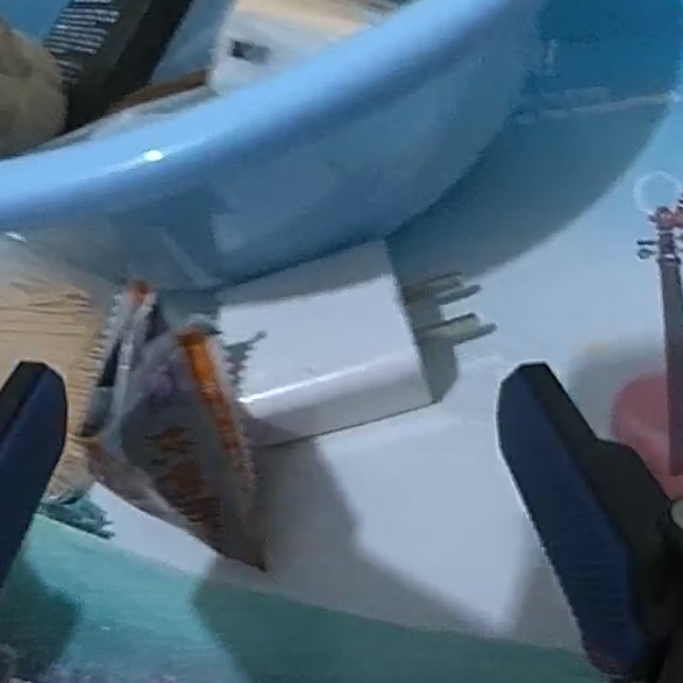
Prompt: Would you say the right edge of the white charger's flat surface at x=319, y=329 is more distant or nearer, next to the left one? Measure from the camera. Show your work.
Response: Normal (right, down, forward): [-0.23, -0.44, -0.86]
Result: nearer

